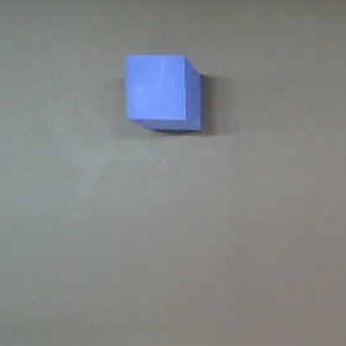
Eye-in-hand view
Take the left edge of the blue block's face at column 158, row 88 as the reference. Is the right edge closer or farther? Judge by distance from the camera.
Closer.

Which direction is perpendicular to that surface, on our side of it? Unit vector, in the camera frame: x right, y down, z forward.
[-0.25, 0.17, -0.95]

